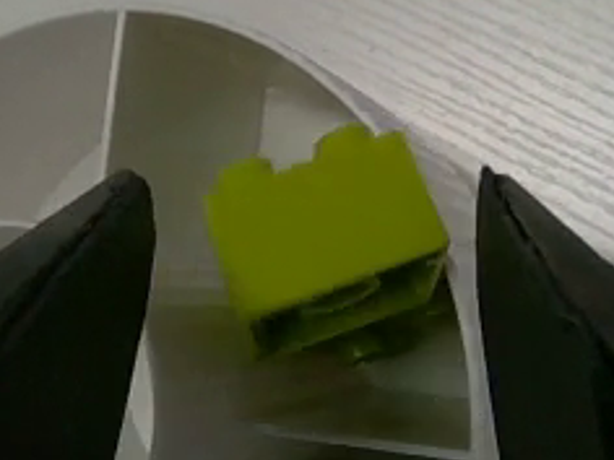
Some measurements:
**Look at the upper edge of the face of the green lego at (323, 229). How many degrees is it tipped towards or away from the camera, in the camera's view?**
11° away

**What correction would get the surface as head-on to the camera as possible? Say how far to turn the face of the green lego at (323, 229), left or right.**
0°

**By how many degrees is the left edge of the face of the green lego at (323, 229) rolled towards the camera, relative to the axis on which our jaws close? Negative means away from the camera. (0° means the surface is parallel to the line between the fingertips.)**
1

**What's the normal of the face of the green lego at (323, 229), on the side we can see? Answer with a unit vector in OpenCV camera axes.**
[-0.02, -0.19, -0.98]

